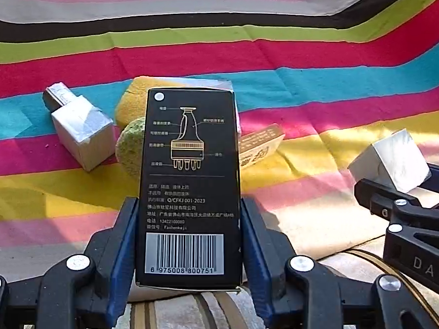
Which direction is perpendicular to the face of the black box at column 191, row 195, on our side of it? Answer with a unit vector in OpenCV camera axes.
x=0.16, y=-0.34, z=-0.93

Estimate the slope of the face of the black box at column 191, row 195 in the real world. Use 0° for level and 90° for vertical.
14°.

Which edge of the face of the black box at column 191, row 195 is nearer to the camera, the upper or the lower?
Lower.

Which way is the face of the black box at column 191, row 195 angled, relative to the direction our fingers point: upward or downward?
Up.

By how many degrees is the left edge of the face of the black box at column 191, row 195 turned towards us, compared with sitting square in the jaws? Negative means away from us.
3

